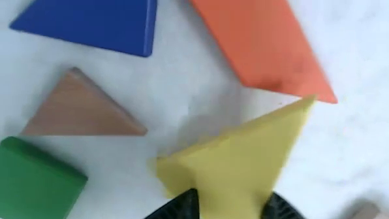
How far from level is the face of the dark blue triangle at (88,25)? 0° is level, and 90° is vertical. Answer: 3 degrees
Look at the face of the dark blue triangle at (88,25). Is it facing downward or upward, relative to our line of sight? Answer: down
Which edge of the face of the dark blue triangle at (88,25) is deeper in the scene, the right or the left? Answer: left
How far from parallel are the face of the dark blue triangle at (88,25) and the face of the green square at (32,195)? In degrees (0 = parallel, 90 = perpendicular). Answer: 4 degrees
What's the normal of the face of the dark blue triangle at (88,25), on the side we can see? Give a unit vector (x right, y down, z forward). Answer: (-0.15, 0.35, -0.92)
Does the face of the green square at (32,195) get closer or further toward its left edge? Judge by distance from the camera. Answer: further
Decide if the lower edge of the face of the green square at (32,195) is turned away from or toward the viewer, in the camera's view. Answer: away
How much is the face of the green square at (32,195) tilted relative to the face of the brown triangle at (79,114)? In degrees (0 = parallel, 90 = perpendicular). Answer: 2 degrees
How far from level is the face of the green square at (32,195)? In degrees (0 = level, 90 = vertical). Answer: 1 degree
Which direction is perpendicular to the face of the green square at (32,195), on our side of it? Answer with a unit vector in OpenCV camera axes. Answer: (-0.08, 0.35, -0.93)
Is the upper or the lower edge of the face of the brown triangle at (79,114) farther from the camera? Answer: lower
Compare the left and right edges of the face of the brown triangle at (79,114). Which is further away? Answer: left
